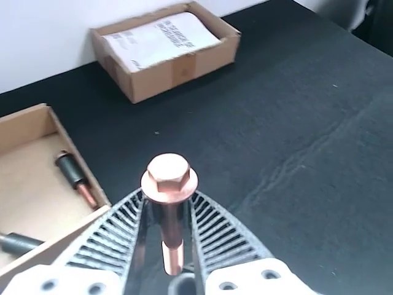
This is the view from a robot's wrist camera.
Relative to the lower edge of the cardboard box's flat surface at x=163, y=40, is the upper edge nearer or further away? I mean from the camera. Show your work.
Normal (right, down, forward): x=0.06, y=-0.58, z=-0.82
Result: further away
